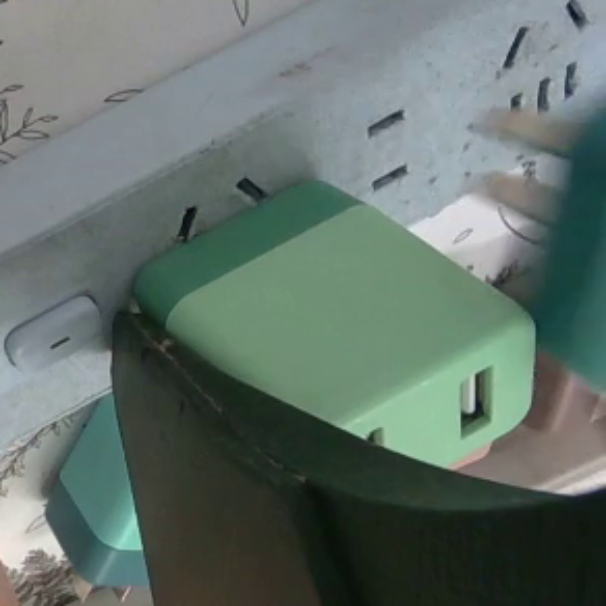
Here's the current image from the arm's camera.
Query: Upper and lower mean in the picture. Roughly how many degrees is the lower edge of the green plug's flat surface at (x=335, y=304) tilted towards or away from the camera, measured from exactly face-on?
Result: towards by 42°
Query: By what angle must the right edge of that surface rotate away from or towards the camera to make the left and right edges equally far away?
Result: turn it away from the camera by 2°
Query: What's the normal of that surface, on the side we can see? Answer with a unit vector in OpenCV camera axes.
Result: (-0.05, -0.66, -0.75)
